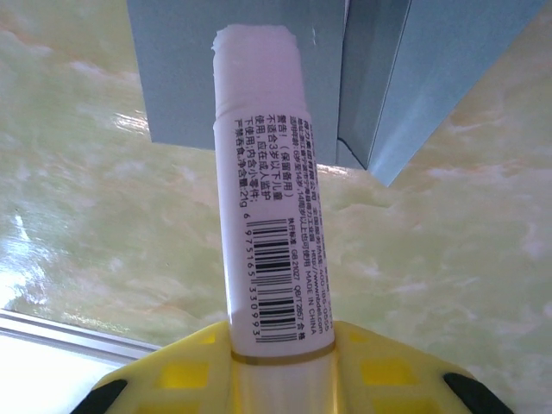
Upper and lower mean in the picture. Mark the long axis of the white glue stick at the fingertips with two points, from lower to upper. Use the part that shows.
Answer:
281,363 and 256,23
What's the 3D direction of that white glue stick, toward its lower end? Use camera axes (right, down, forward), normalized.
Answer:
(0.07, 0.99, -0.09)
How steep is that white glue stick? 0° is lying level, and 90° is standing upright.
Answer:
42°
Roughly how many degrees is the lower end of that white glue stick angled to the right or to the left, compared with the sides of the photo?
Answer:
To the right by 4°
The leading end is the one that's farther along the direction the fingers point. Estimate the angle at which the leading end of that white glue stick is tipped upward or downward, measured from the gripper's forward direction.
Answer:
Upward by 61°
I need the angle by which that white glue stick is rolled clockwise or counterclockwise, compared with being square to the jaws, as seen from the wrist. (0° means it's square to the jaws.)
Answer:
Counterclockwise by 3°
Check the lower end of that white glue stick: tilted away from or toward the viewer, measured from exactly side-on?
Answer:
Toward the viewer
